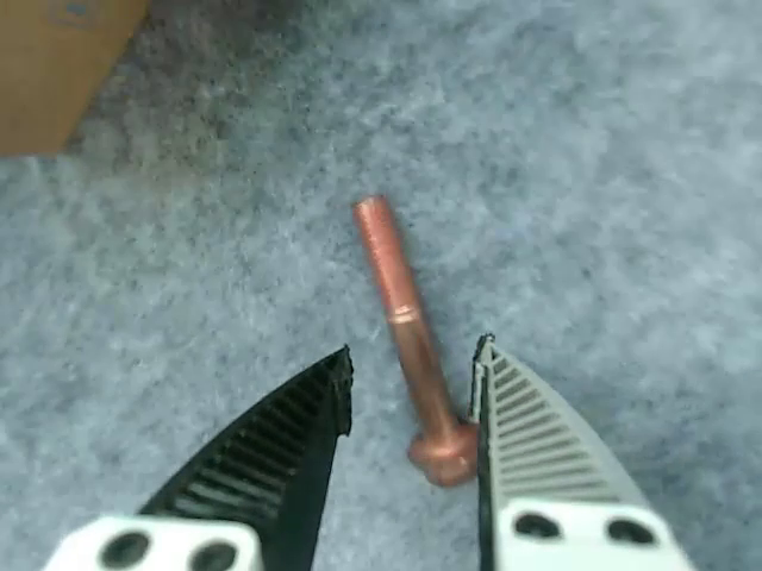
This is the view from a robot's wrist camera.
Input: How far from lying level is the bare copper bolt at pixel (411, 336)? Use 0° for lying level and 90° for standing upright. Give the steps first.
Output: Ends: upper (366, 198); lower (458, 484)
Axis, lower to upper (right, down, forward): x=-0.31, y=-0.94, z=-0.15
Up: x=-0.05, y=0.25, z=-0.97
Result: 4°
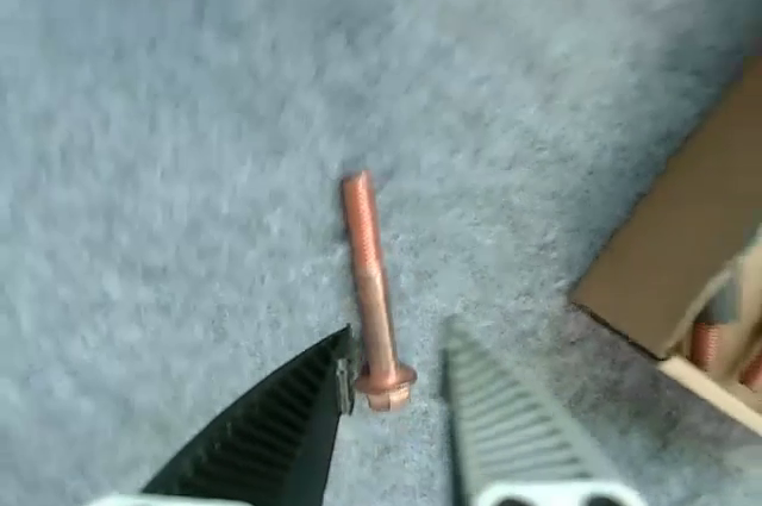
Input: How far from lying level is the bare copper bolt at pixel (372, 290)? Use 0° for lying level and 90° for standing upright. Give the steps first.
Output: Ends: lower (389, 410); upper (355, 171)
Axis, upper to lower (right, down, forward): x=0.13, y=0.95, z=0.28
Up: x=0.15, y=0.25, z=-0.96
Result: 0°
